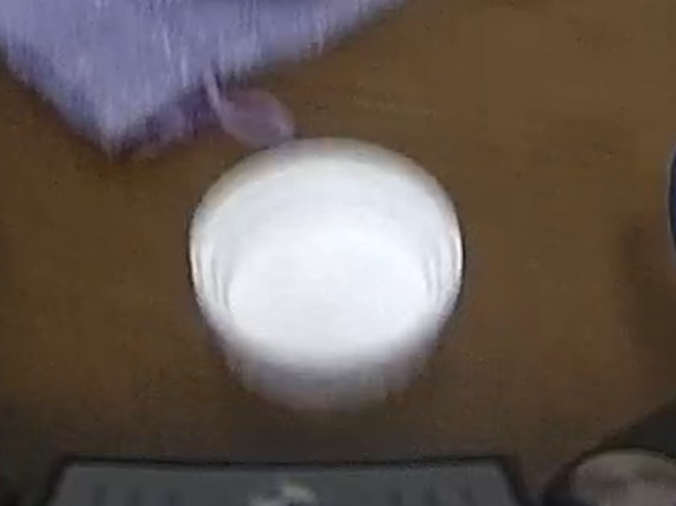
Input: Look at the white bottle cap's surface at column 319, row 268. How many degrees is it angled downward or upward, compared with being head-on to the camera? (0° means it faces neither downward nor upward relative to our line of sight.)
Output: 32 degrees up
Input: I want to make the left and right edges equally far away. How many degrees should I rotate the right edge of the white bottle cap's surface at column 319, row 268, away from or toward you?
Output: Turn it 4 degrees away from me
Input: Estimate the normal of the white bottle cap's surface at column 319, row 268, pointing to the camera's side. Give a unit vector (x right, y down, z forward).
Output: (-0.04, -0.55, -0.84)
